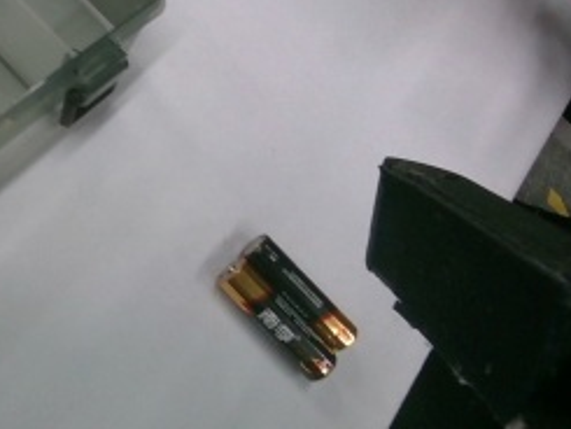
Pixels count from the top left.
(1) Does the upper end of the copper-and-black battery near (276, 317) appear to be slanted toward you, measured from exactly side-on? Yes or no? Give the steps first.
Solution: Ends: upper (228, 268); lower (330, 371)
Axis, lower to upper (right, down, forward): (-0.68, -0.70, -0.22)
Result: Yes.
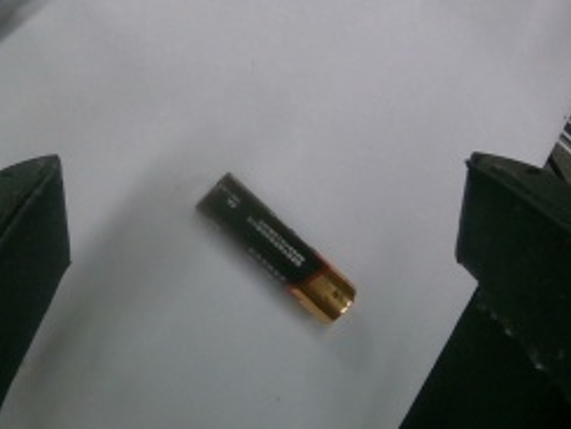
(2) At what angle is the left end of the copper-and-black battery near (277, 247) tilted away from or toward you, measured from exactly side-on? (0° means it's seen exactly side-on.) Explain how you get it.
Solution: Ends: left (213, 187); right (344, 312)
Axis, right to left (right, down, forward): (-0.71, -0.68, -0.21)
Result: Toward me by 14 deg.
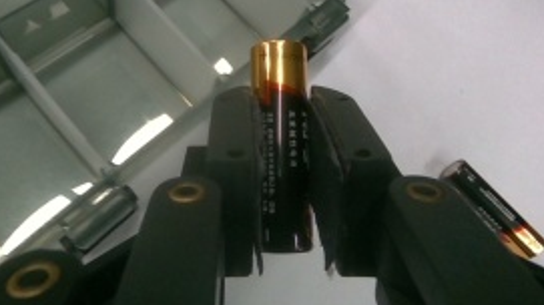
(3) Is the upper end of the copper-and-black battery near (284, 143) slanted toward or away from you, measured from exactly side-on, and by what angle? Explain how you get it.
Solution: Ends: upper (281, 40); lower (286, 252)
Axis, lower to upper (right, down, forward): (-0.01, -0.99, 0.14)
Result: Away from me by 9 deg.
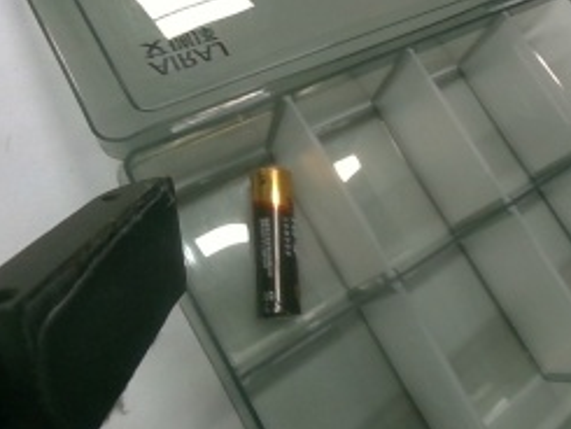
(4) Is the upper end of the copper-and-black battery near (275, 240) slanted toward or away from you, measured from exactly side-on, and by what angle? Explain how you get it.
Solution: Ends: upper (271, 166); lower (279, 316)
Axis, lower to upper (right, down, forward): (-0.07, -0.98, 0.18)
Result: Away from me by 8 deg.
